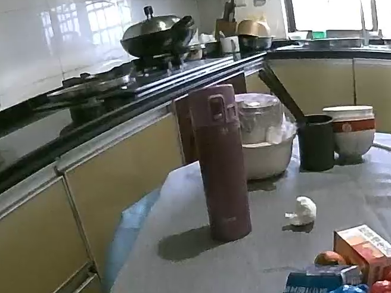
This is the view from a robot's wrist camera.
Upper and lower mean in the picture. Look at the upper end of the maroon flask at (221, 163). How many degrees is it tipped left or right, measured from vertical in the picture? 8° left.
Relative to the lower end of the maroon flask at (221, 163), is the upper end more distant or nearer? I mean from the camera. Nearer.
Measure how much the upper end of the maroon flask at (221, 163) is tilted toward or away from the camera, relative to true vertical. 1° toward the camera.
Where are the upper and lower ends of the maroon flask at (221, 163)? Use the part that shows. (210, 86) and (231, 240)
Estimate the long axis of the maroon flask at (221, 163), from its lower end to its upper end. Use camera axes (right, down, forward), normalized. [-0.16, -0.94, -0.31]
